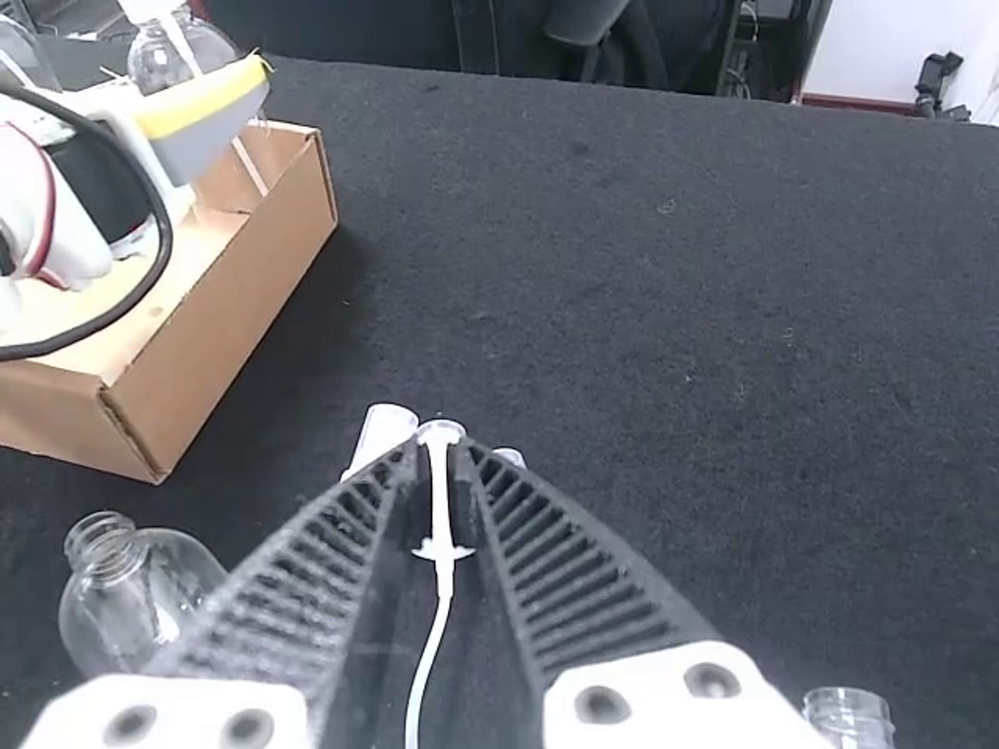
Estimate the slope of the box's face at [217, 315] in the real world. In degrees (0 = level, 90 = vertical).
89 deg

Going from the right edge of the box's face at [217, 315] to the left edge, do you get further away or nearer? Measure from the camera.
nearer

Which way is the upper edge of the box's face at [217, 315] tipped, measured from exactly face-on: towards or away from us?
towards

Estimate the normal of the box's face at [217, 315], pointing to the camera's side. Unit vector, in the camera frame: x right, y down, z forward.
[0.97, 0.16, -0.18]

